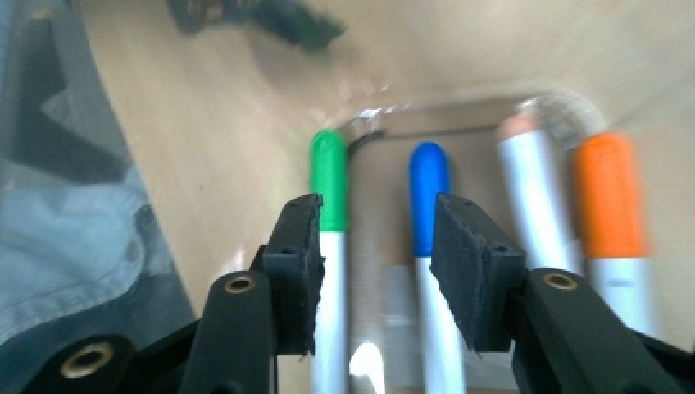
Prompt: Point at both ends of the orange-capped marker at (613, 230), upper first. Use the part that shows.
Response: (599, 134) and (629, 333)

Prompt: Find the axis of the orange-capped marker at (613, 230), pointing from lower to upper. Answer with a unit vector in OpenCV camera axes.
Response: x=-0.03, y=-0.99, z=0.16

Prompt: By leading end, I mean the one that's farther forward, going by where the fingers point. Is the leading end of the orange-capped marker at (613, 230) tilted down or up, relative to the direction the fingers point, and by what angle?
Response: 63 degrees up

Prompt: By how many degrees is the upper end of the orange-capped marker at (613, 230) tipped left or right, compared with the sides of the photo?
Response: 9 degrees left

